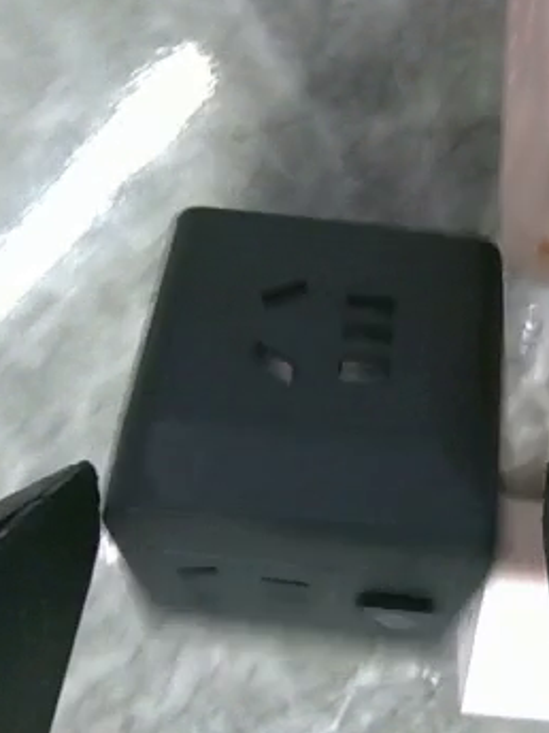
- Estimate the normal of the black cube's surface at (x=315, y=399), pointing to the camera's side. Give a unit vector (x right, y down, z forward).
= [-0.08, -0.45, -0.89]
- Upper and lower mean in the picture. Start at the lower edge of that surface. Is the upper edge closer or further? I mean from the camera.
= further
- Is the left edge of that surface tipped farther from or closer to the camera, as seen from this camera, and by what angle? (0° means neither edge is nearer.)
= farther by 2°
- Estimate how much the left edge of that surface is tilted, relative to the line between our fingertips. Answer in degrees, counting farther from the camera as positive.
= 0
